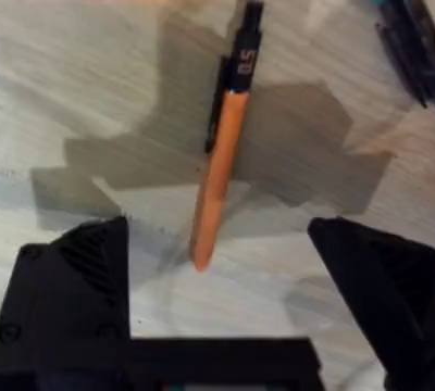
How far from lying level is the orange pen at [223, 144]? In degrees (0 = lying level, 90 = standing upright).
1°.
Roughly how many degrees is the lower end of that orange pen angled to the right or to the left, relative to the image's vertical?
12° left.
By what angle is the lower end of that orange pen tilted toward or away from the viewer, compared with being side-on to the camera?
34° away.
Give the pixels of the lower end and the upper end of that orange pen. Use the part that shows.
[197, 270] and [253, 1]
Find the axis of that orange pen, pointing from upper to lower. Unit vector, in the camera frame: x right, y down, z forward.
(-0.16, 0.78, 0.61)
